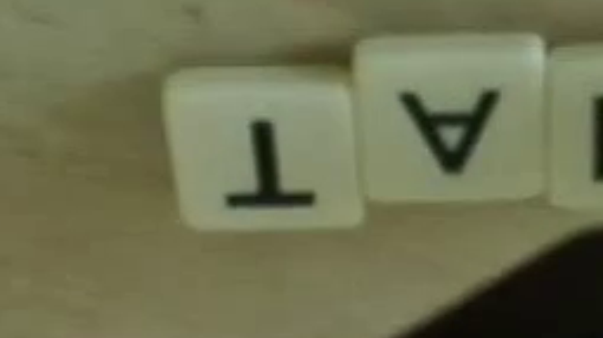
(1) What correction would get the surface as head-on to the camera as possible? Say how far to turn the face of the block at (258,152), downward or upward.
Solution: Turn it 39 degrees upward.
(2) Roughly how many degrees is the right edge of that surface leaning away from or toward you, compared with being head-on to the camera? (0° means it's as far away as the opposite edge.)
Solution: 7 degrees toward me.
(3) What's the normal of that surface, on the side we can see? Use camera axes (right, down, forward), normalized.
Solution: [-0.08, 0.63, -0.77]
